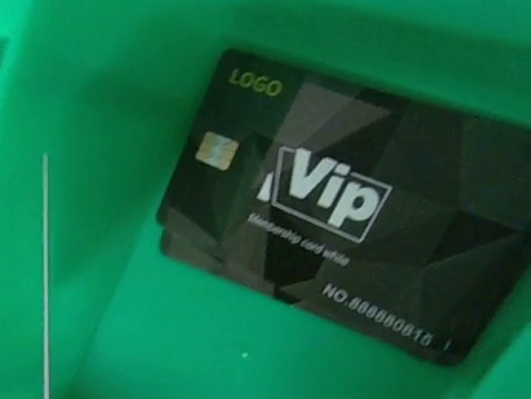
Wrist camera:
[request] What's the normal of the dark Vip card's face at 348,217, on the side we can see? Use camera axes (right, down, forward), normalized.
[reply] [-0.37, -0.06, -0.93]
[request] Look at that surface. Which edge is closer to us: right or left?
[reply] right
